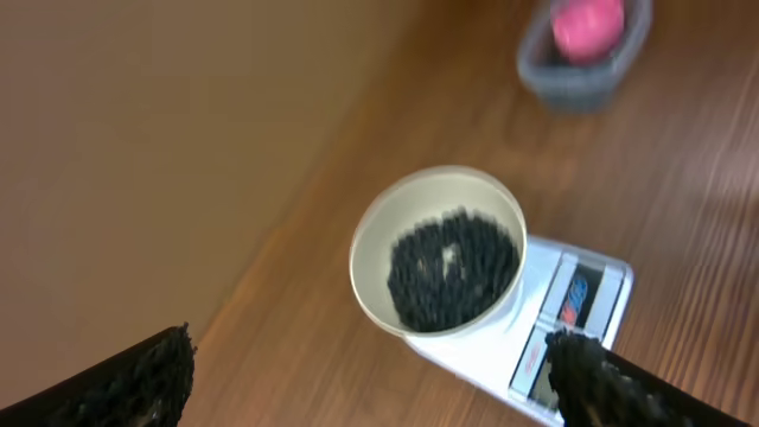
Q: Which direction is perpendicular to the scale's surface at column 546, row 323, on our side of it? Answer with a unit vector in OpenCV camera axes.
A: (-0.37, -0.47, -0.80)
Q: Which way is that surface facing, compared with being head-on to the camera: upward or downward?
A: up
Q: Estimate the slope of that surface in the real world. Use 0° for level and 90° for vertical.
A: 5 deg
